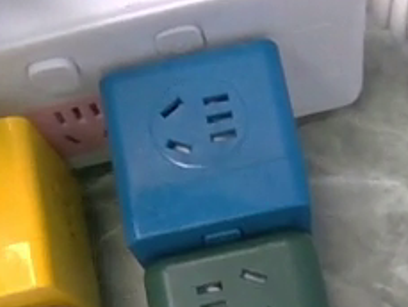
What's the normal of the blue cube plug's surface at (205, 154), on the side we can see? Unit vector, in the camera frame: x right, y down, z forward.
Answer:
x=-0.12, y=-0.37, z=-0.92
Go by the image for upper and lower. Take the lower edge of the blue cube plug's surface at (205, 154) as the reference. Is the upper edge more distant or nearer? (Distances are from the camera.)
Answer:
More distant
